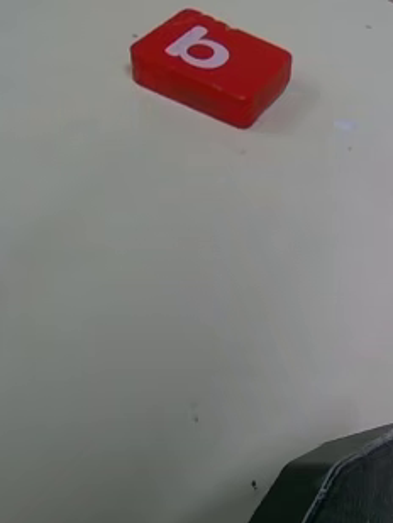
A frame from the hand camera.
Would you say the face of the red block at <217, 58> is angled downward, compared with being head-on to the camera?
no
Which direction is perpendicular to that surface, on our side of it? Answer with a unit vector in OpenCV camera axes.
[0.02, -0.67, -0.74]
